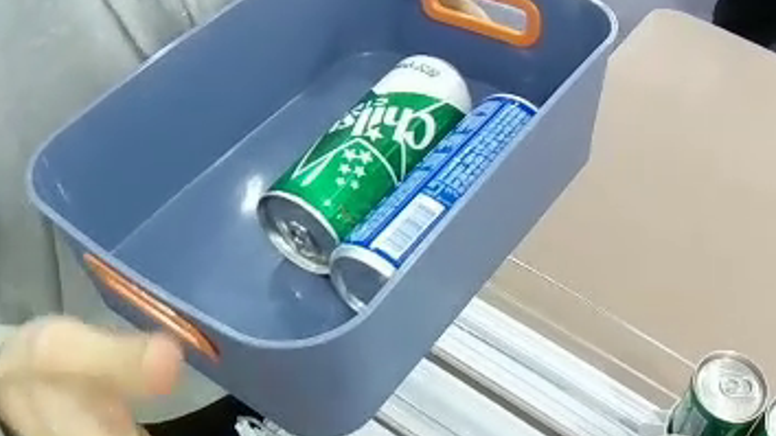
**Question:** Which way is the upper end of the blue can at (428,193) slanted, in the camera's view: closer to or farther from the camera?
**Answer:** farther from the camera

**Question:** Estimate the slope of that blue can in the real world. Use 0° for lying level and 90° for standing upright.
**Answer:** 1°

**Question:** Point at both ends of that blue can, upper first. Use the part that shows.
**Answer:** (523,96) and (334,292)

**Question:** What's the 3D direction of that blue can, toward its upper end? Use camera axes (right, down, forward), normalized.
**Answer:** x=0.60, y=-0.62, z=0.50

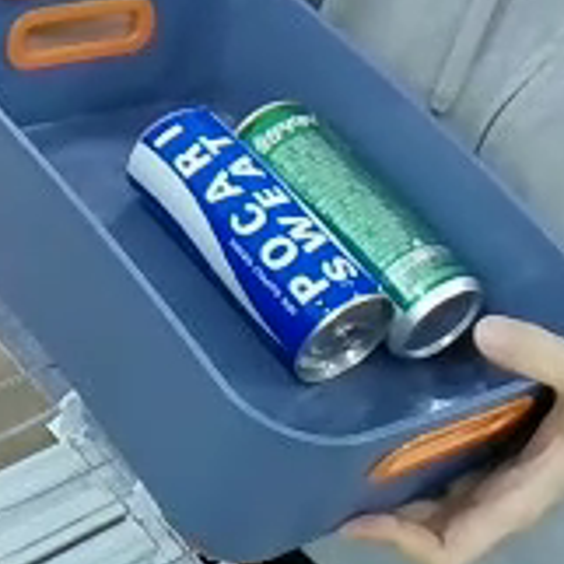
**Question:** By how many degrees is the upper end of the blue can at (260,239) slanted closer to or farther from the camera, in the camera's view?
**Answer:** 30° farther from the camera

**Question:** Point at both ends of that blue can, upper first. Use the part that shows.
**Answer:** (149,126) and (367,357)

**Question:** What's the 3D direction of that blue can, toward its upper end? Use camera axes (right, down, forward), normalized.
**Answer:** x=-0.59, y=-0.66, z=0.47

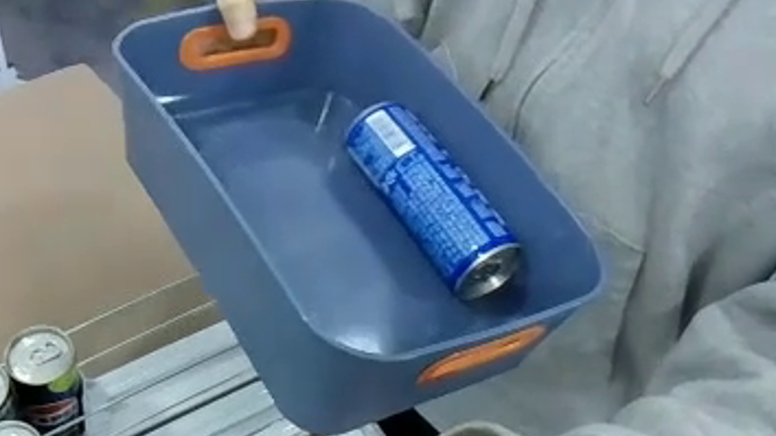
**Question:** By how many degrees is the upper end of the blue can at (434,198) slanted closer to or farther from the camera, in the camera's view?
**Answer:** 28° farther from the camera

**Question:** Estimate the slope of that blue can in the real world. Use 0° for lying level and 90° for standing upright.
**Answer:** 1°

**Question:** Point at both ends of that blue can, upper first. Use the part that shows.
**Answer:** (363,112) and (501,287)

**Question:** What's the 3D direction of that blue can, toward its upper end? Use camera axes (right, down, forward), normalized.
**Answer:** x=-0.52, y=-0.71, z=0.48

